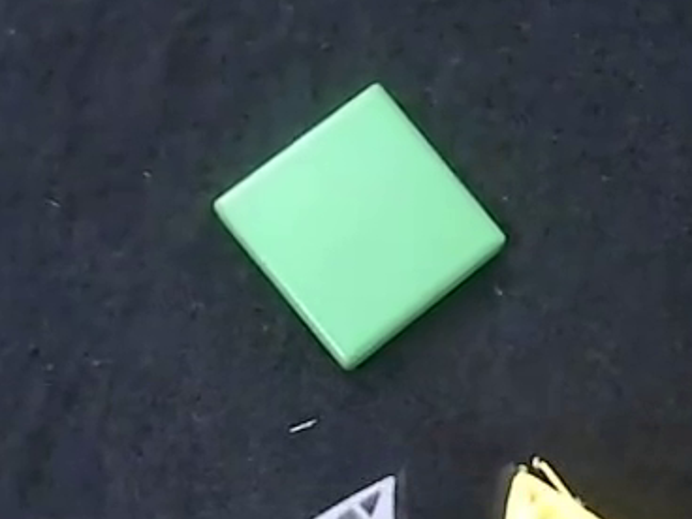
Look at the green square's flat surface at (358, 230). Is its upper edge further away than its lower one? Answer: Yes
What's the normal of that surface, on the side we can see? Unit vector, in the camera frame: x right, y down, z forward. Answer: x=-0.04, y=-0.23, z=-0.97
